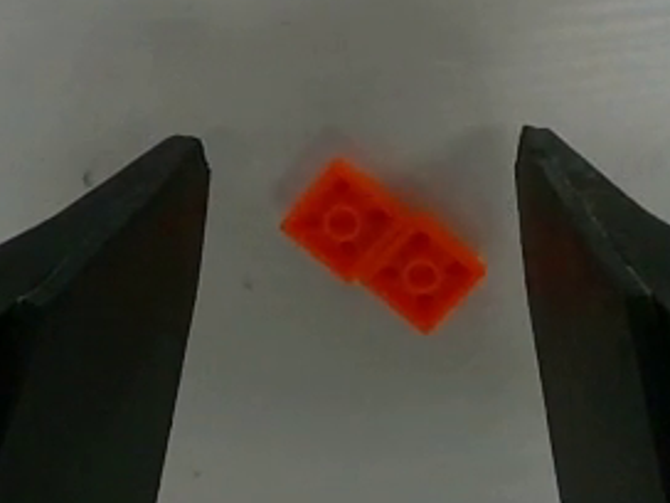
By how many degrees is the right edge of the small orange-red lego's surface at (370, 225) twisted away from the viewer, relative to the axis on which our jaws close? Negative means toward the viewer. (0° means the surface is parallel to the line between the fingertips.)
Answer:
-2
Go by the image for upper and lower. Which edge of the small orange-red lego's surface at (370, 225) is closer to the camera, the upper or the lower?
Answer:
Upper.
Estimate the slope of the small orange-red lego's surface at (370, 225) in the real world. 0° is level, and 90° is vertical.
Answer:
6°.
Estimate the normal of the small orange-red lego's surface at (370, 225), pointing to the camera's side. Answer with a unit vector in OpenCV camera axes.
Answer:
x=-0.10, y=0.31, z=-0.95
